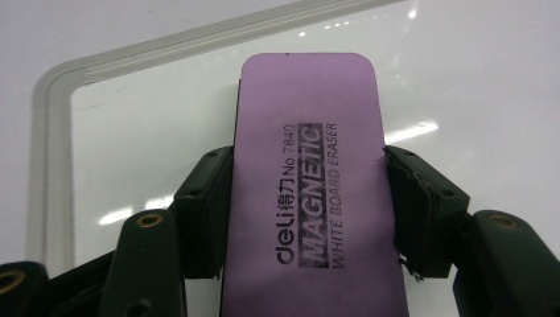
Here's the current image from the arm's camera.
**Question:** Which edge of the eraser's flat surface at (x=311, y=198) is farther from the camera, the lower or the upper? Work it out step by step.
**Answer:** Normal (right, down, forward): [0.00, -0.38, -0.93]
Result: The upper edge

